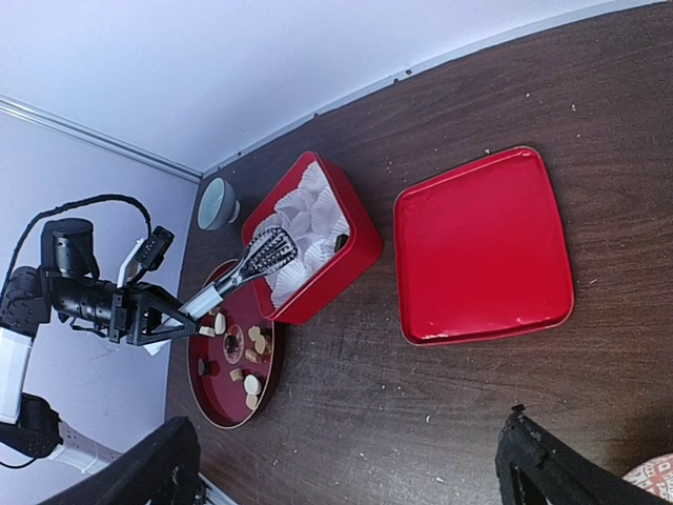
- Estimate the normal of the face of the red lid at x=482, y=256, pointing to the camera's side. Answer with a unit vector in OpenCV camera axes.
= (-0.68, -0.24, -0.70)
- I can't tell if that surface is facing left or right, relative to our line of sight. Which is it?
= left
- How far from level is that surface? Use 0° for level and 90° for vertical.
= 0°
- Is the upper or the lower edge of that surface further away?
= upper
